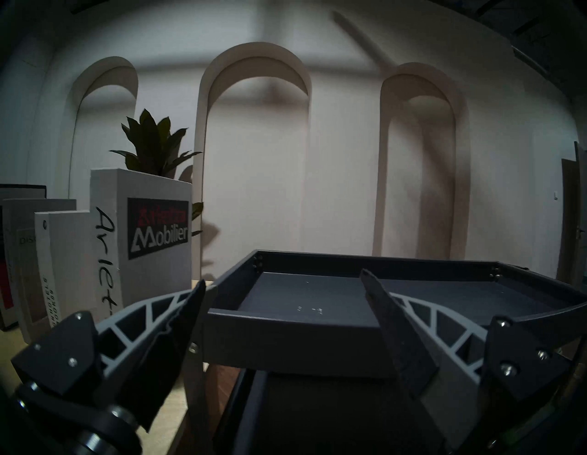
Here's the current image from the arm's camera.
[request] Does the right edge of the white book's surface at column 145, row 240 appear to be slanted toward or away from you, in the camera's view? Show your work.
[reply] Normal (right, down, forward): (1.00, 0.06, -0.02)
Result: away from me
